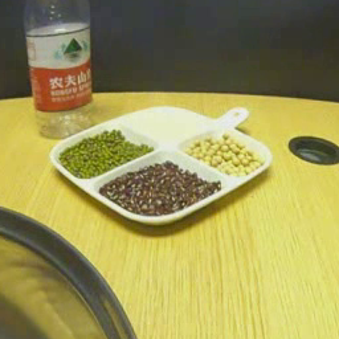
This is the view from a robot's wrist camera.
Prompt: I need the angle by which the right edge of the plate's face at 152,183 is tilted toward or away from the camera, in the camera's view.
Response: Toward by 6 deg.

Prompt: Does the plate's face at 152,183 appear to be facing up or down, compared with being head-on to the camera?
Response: Up.

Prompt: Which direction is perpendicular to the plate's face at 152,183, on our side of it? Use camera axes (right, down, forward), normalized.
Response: x=-0.03, y=-0.83, z=-0.56

